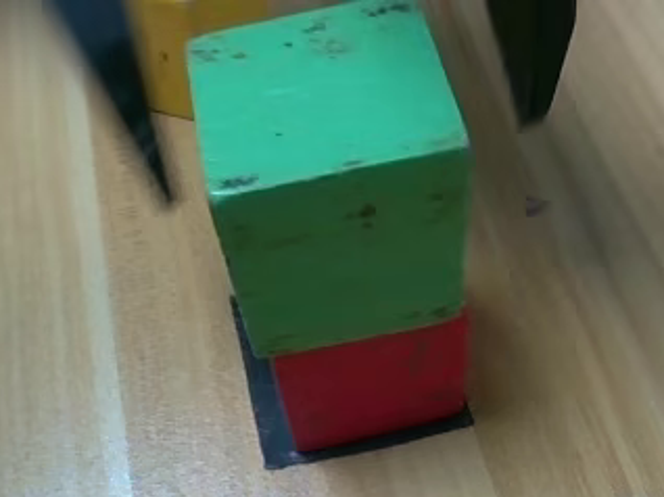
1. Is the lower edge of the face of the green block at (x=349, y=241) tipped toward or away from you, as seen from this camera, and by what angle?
43° away from me
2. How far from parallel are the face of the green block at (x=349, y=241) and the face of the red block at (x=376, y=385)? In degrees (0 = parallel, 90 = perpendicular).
3°
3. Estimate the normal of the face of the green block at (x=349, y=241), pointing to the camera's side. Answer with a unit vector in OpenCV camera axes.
x=0.17, y=0.67, z=-0.72
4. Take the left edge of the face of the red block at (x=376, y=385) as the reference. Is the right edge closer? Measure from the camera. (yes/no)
no
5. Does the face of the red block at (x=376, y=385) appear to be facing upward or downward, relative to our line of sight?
downward
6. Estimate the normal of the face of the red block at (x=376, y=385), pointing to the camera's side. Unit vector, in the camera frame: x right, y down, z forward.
x=0.22, y=0.65, z=-0.73
